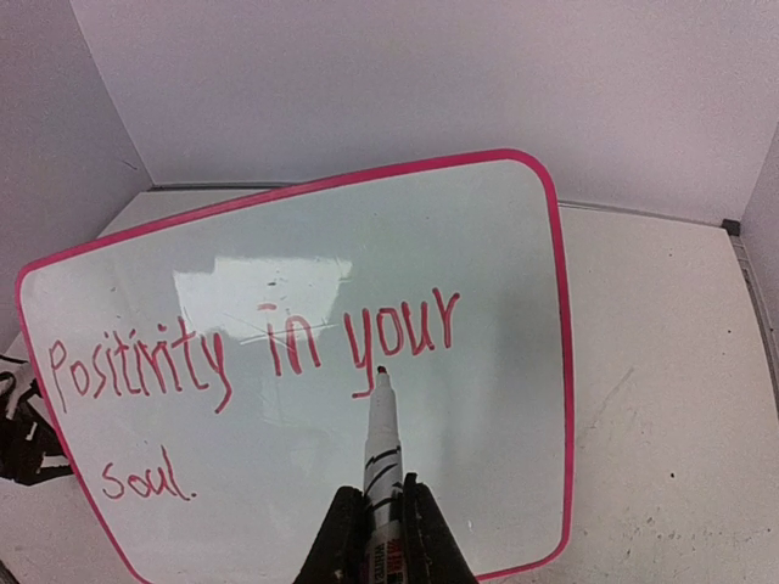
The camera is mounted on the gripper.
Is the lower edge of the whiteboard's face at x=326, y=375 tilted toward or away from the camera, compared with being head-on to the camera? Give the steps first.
Normal (right, down, forward): x=0.01, y=0.17, z=-0.99
Result: Away.
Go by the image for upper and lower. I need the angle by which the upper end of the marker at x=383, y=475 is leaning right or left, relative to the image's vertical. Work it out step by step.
Ends: upper x=383, y=366; lower x=383, y=583
Result: 0 degrees.
